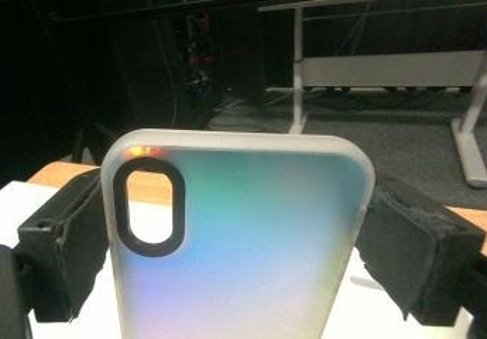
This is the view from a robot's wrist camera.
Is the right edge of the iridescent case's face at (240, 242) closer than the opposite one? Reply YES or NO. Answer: NO
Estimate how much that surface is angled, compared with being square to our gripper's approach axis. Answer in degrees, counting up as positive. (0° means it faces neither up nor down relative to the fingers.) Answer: -4
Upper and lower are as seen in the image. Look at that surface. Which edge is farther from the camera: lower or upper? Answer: The lower edge.
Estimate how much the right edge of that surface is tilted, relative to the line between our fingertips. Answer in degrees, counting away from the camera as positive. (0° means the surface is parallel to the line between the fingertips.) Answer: 0
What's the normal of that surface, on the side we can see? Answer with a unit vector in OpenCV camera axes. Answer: x=0.13, y=0.37, z=-0.92
